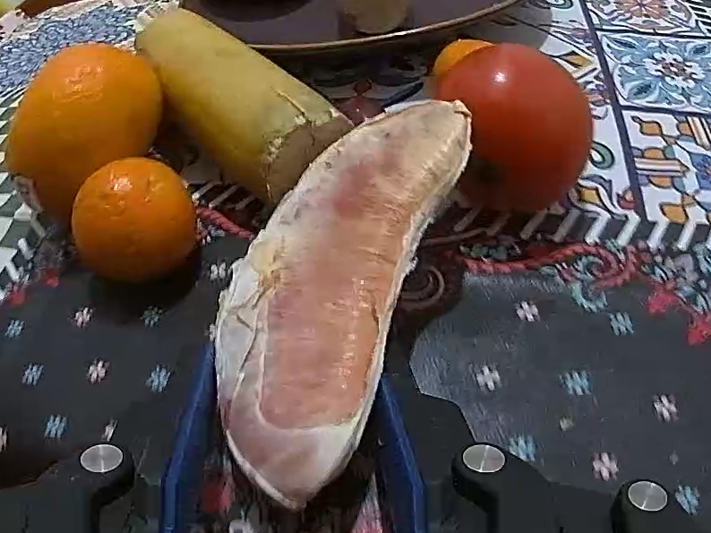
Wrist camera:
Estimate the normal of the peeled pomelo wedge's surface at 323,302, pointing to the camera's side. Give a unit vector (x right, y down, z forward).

[-0.17, -0.50, -0.85]

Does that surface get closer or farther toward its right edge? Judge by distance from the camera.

Closer

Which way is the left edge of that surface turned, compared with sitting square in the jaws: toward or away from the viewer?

Away

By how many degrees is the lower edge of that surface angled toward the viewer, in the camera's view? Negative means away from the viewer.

27

